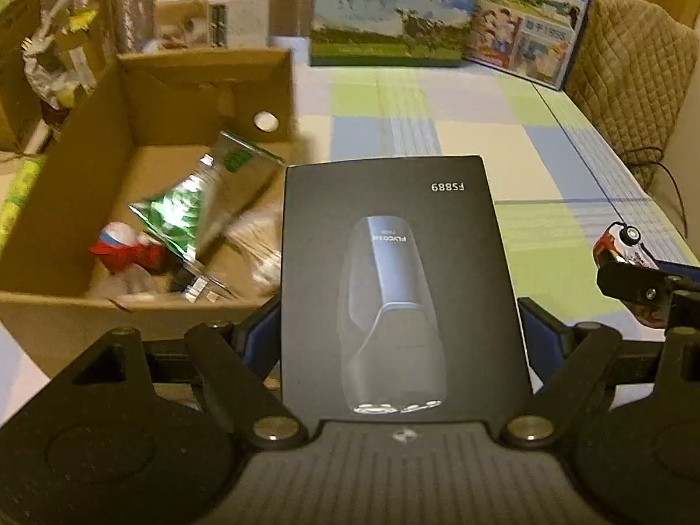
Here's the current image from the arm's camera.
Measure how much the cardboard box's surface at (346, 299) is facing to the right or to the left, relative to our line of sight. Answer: 6 degrees to the left
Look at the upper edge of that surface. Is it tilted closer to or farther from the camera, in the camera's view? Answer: Farther from the camera
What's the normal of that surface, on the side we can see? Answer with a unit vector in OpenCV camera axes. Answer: x=-0.09, y=-0.39, z=-0.91
